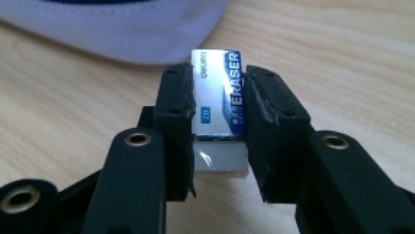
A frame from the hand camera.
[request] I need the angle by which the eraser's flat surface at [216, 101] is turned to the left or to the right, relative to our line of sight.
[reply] 0 deg
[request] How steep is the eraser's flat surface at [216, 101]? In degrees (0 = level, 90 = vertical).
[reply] 9 deg
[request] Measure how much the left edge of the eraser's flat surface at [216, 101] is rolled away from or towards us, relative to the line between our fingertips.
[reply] 4 deg away from us
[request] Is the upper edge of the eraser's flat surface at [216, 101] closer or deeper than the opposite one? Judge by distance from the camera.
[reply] Deeper
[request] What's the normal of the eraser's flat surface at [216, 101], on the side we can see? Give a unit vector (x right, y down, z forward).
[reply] x=-0.02, y=-0.35, z=-0.94
